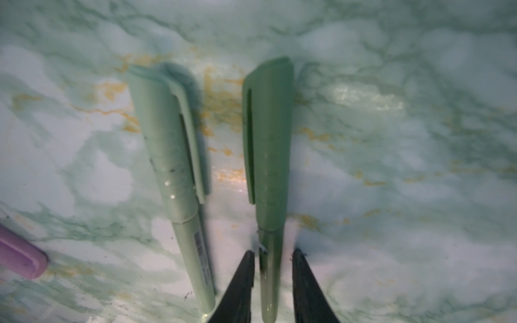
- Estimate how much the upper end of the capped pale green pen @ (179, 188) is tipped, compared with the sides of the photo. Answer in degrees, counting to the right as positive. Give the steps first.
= Ends: upper (152, 68); lower (208, 314)
Result: -13
